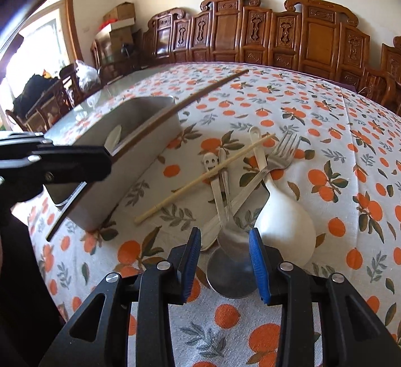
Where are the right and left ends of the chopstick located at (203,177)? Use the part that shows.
(274,133) and (135,223)
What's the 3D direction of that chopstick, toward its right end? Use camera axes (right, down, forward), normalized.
(0.81, -0.53, 0.26)
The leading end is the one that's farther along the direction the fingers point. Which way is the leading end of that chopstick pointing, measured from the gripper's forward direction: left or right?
Right.
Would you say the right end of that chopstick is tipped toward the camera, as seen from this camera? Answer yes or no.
No.
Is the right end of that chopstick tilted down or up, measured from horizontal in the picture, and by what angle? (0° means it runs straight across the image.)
33 degrees up.
